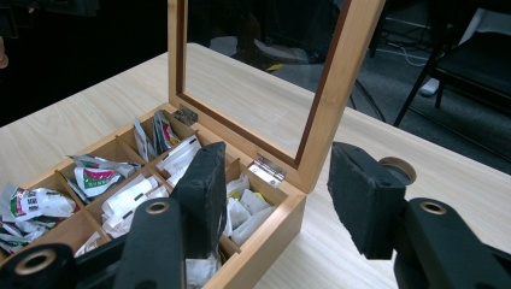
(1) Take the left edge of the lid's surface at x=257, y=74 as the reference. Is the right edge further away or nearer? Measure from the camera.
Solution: Nearer.
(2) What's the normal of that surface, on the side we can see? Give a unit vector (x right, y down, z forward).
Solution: (-0.64, 0.27, -0.72)
